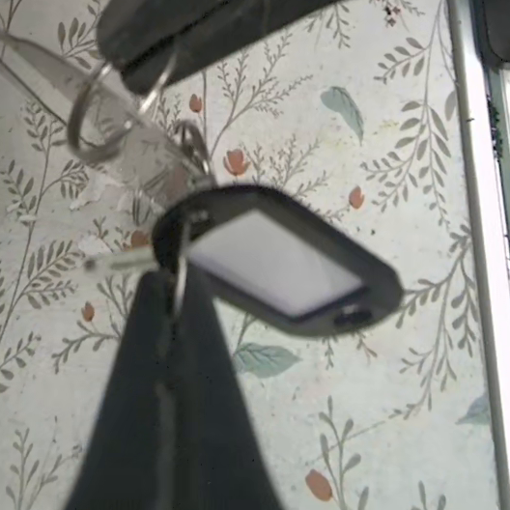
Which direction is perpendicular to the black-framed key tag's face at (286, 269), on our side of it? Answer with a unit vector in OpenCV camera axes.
(0.13, 0.85, -0.51)
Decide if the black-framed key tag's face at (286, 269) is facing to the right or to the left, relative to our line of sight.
to the right
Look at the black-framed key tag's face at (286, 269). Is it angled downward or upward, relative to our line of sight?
downward
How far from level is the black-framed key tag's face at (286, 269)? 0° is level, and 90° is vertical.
62°
